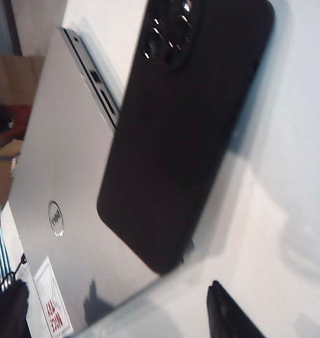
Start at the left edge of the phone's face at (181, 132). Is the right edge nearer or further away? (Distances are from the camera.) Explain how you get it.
Normal (right, down, forward): x=-0.67, y=0.08, z=-0.74
Result: nearer
